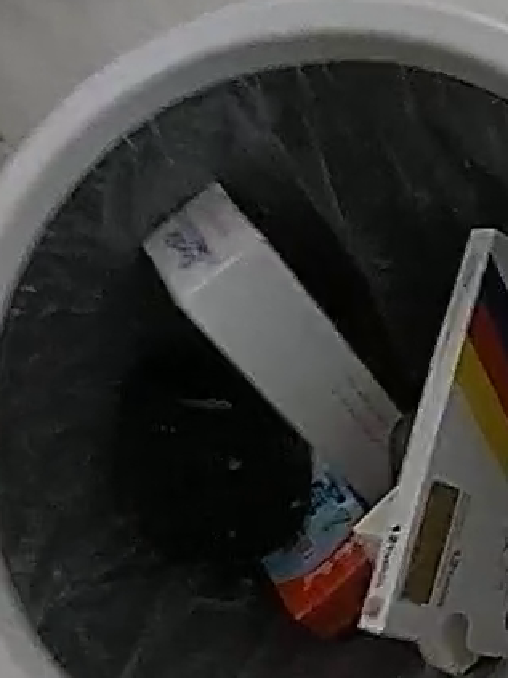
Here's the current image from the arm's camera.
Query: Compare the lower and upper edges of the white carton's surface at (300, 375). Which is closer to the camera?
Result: Upper.
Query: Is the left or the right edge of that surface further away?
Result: Right.
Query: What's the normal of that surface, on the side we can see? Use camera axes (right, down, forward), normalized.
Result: (0.32, 0.27, -0.91)
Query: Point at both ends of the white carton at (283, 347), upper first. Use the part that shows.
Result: (175, 211) and (393, 484)
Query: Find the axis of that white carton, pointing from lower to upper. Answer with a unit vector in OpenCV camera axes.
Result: (-0.58, -0.70, -0.41)
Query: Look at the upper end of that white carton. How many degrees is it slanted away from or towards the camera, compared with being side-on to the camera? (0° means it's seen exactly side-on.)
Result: Towards by 27°.
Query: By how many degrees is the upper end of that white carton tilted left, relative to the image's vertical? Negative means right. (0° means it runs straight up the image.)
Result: 39
